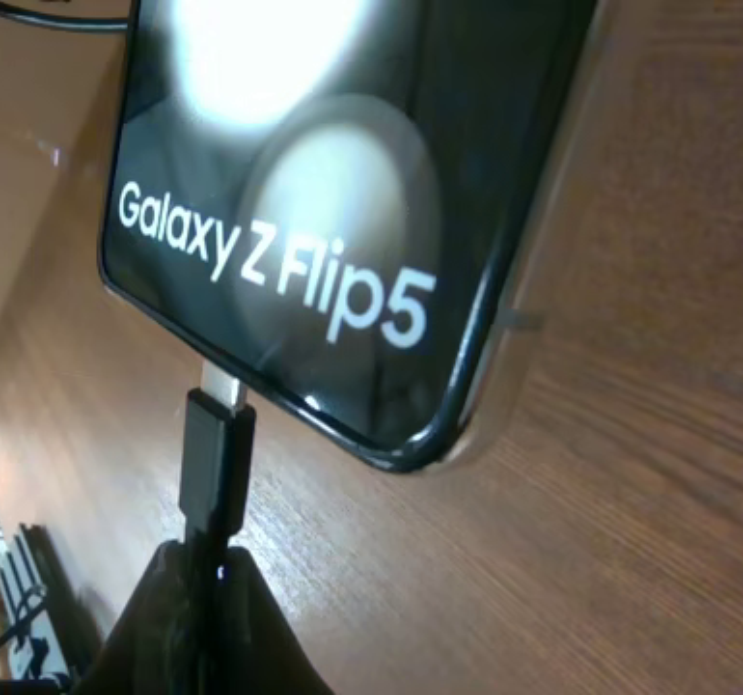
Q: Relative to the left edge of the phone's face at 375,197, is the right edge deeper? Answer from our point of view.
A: no
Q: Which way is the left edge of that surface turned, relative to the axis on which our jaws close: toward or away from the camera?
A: away
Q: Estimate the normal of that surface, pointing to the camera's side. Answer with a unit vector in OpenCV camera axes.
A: [-0.61, -0.01, -0.79]
